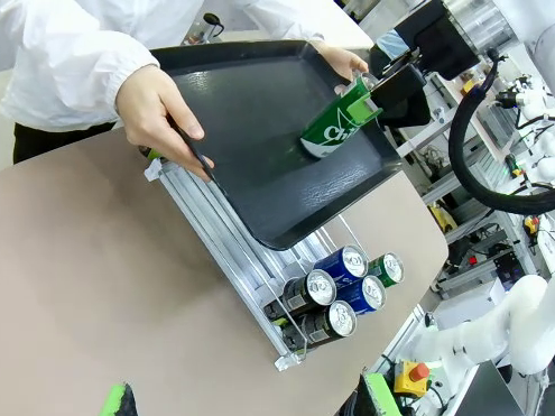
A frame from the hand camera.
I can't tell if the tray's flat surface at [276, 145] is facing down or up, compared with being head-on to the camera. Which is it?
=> Up
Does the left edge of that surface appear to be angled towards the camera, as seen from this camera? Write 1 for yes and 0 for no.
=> 1
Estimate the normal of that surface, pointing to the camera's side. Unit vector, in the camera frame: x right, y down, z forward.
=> [0.57, -0.44, -0.70]
